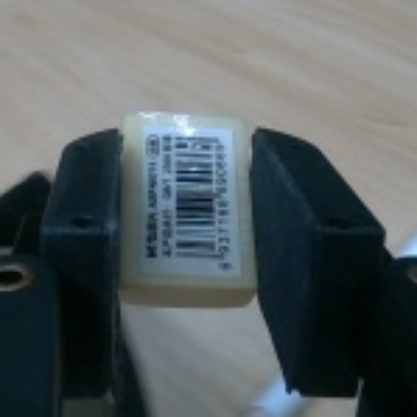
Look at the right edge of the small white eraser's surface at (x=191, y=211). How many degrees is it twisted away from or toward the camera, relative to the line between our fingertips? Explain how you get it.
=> Normal (right, down, forward): [0.15, -0.44, -0.88]
Line between the fingertips: [0.99, 0.00, 0.14]
Result: 2 degrees away.
